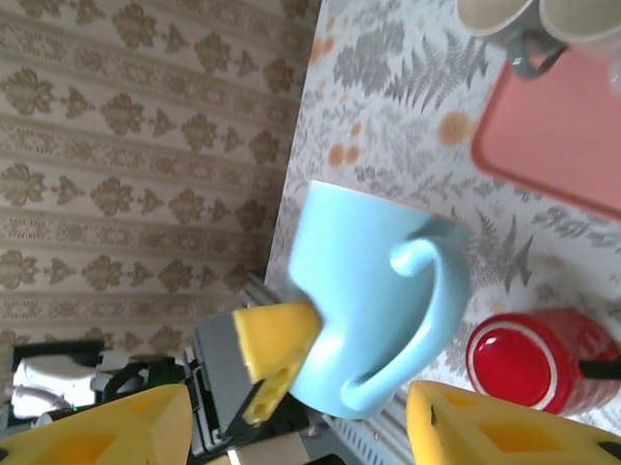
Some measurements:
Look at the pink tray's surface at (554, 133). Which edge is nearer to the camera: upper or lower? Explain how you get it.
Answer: Normal (right, down, forward): x=-0.81, y=-0.09, z=-0.57
Result: Lower
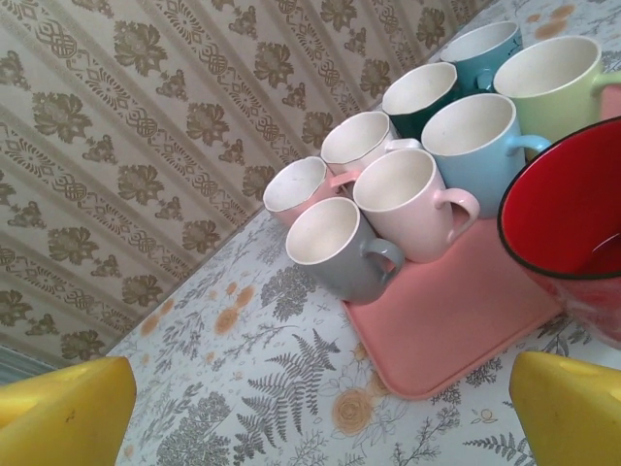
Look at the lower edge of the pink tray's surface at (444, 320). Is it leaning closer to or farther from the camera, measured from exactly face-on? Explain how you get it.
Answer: Normal (right, down, forward): x=-0.52, y=-0.60, z=-0.60
Result: Closer
